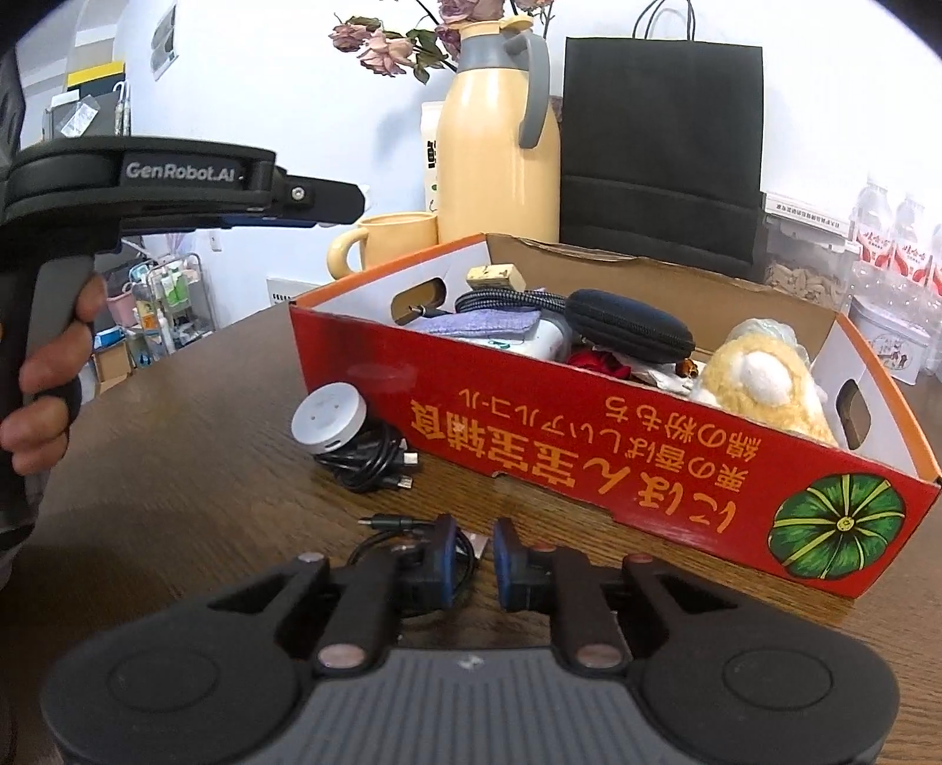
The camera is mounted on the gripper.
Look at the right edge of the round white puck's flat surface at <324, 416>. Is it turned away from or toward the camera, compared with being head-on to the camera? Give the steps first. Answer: Normal (right, down, forward): [-0.25, -0.68, -0.69]
Result: Toward
